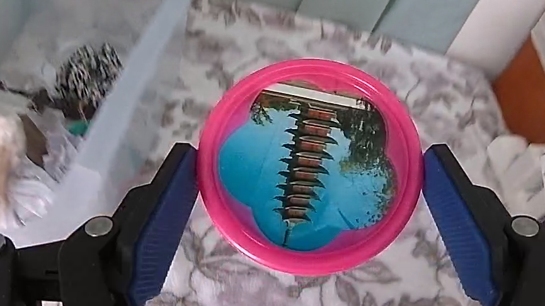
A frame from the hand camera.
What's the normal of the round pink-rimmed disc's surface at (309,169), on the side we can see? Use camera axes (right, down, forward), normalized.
[-0.07, -0.23, -0.97]
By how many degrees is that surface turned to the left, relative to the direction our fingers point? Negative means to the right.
1
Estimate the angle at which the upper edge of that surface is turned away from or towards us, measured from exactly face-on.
11 degrees away
